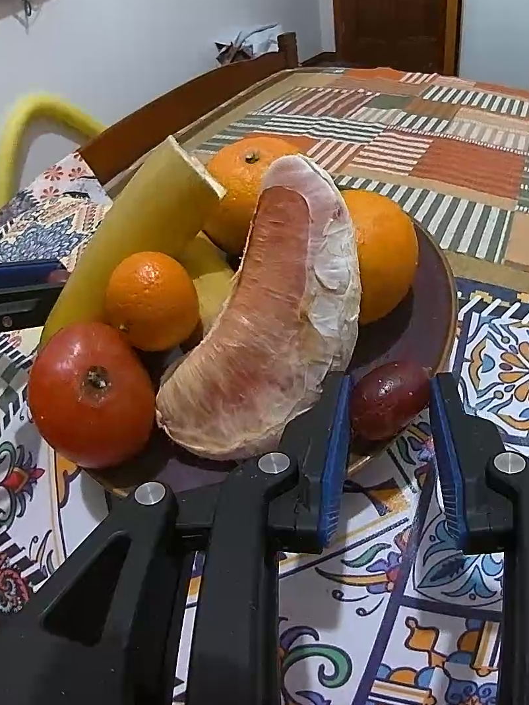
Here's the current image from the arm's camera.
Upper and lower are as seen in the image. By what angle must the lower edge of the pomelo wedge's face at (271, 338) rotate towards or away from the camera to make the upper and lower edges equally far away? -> turn it away from the camera by 4 degrees
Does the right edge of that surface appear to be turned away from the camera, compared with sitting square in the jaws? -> nope
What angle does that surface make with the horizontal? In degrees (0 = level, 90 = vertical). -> 35 degrees
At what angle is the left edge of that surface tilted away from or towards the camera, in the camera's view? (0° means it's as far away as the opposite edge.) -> away by 25 degrees
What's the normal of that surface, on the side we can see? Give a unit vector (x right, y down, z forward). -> x=-0.43, y=-0.03, z=-0.90
